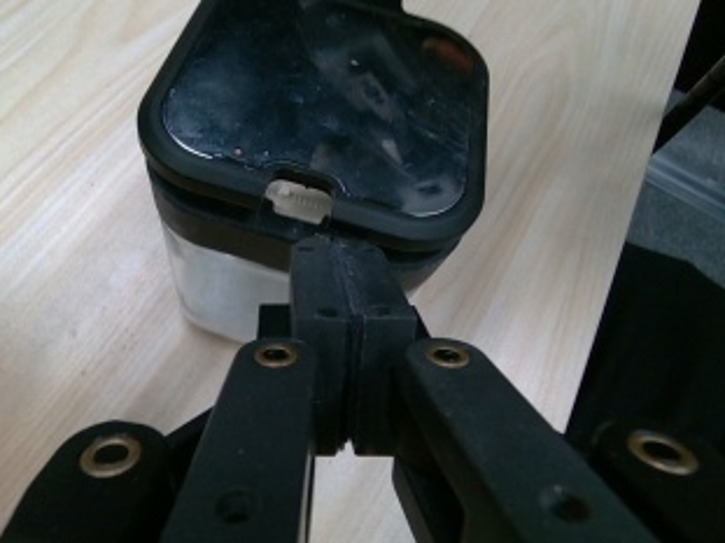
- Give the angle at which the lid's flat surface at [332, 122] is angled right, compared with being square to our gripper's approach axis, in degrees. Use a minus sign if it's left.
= 11
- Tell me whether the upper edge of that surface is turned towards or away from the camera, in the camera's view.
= Away.
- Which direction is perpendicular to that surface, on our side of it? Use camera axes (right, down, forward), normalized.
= x=0.26, y=-0.43, z=-0.86
